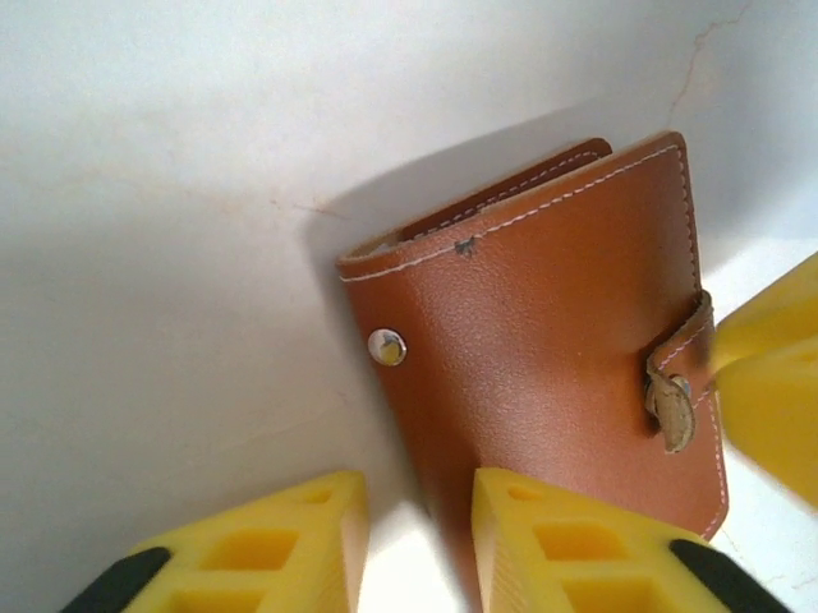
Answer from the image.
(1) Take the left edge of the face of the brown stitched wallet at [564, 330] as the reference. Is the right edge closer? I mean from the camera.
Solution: no
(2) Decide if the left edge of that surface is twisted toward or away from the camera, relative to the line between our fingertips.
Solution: toward the camera
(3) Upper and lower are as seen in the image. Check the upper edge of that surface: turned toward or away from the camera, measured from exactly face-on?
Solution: toward the camera
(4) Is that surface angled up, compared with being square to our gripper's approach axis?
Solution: yes
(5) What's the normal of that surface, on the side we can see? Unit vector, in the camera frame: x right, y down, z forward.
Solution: (0.44, 0.18, -0.88)
